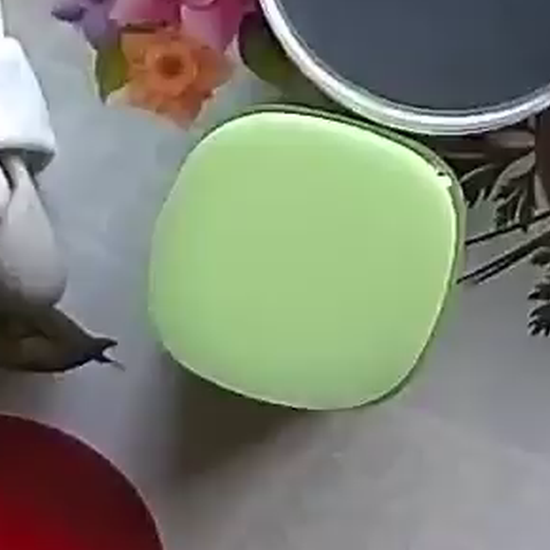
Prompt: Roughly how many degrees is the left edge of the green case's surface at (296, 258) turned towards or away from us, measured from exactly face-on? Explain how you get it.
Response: Normal (right, down, forward): x=-0.08, y=0.05, z=-1.00
Result: away by 3°

